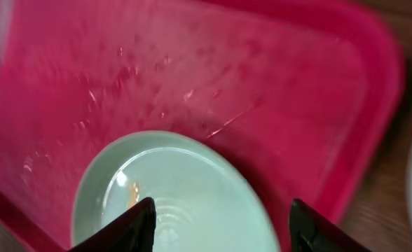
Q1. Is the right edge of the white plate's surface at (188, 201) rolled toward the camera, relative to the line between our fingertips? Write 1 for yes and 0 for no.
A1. 1

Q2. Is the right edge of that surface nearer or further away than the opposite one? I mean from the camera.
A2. nearer

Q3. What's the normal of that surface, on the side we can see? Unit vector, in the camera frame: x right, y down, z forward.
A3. [-0.43, 0.02, -0.90]

